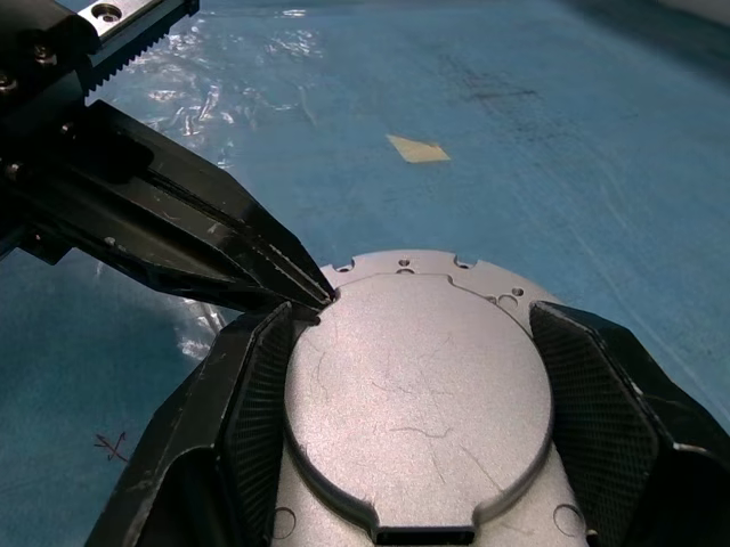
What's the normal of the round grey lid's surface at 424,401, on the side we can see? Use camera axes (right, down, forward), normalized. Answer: x=-0.03, y=-0.72, z=-0.69
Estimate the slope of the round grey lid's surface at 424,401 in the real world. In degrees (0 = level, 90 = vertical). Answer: 8°.
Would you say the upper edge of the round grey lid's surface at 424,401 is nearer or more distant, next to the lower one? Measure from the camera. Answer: More distant.
